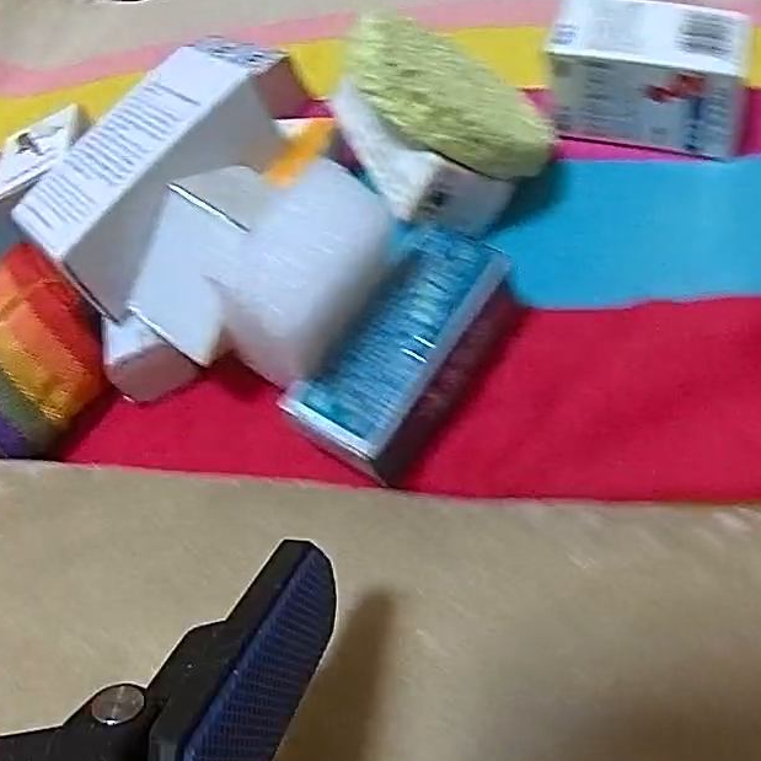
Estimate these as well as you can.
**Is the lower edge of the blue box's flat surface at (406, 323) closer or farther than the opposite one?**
Closer.

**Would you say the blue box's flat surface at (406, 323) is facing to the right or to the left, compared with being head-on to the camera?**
Left.

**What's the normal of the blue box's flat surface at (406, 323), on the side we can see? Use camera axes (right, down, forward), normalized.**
(-0.26, -0.47, -0.85)

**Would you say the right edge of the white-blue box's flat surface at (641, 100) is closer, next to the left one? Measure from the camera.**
Yes.

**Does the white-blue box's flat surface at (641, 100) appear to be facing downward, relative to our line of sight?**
Yes.

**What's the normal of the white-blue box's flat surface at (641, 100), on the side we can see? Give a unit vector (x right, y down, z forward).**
(-0.33, 0.85, -0.42)

